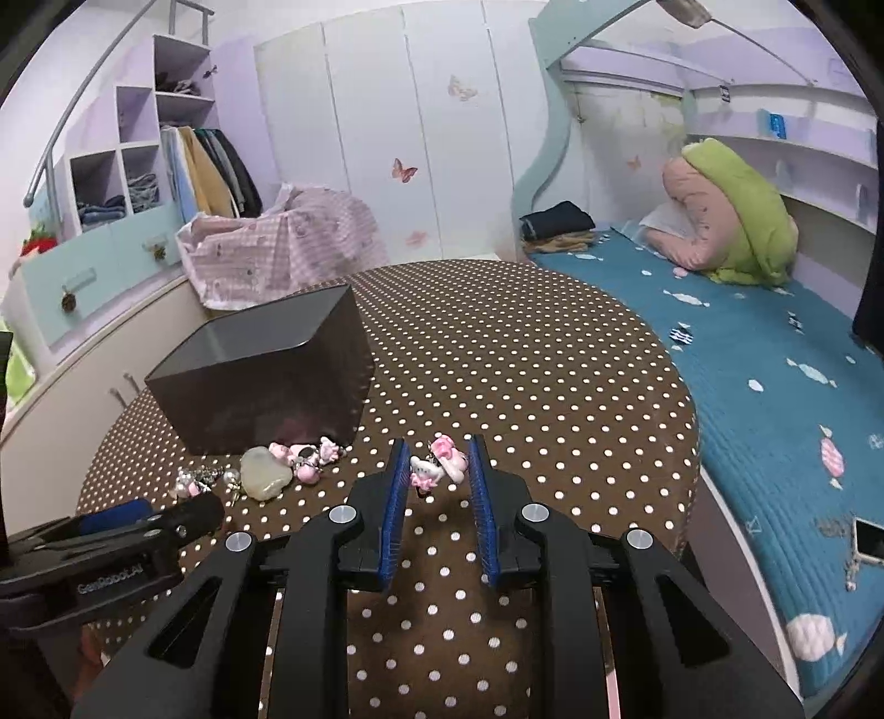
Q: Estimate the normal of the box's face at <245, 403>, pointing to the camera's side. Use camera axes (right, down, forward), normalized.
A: x=0.01, y=0.50, z=-0.86
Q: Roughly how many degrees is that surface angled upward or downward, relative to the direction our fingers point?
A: Down by 17°.
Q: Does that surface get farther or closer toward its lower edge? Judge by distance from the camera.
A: Farther.
